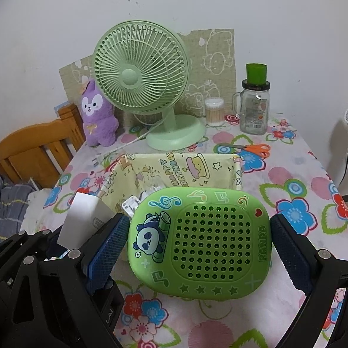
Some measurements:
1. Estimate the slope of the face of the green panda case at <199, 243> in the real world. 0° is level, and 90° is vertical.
19°
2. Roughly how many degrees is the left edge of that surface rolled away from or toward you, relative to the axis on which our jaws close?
1° away
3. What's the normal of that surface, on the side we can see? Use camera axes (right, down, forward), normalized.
(-0.13, -0.47, -0.87)
